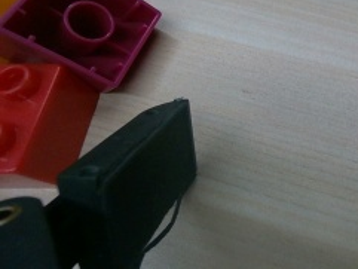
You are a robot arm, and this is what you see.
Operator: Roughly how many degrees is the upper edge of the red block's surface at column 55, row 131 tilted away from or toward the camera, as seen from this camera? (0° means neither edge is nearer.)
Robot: toward by 3°
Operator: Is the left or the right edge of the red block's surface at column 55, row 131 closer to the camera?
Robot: left
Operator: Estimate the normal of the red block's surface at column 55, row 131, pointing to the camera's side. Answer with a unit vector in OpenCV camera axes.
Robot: x=0.93, y=0.02, z=-0.37
